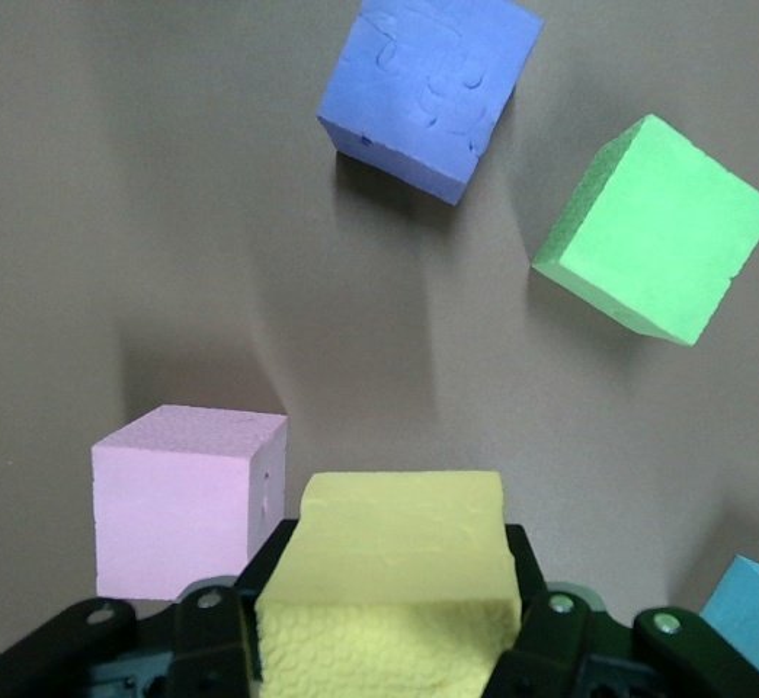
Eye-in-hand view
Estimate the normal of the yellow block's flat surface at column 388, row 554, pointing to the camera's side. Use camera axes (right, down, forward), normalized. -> x=-0.02, y=-0.98, z=-0.20
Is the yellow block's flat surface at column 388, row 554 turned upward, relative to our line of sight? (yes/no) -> yes
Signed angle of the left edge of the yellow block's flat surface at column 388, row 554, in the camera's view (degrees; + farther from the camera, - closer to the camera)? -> 3
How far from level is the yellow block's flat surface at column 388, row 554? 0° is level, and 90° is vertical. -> 87 degrees
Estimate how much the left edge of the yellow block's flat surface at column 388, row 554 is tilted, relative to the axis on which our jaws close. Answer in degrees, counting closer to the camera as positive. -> 1
